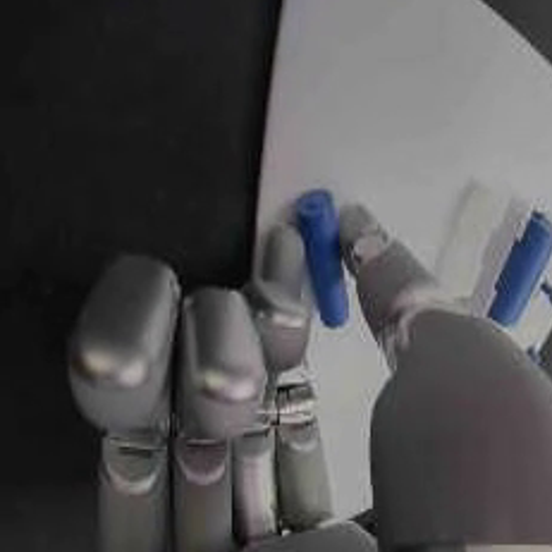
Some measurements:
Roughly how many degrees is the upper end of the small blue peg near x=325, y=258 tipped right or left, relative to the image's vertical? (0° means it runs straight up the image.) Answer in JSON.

{"direction": "left", "degrees": 10}

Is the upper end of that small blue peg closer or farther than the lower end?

closer

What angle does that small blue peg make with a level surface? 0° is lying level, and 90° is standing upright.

1°

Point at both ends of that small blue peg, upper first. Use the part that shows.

x=313, y=190 and x=337, y=326

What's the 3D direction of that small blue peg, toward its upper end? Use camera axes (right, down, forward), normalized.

[-0.28, -0.76, -0.59]

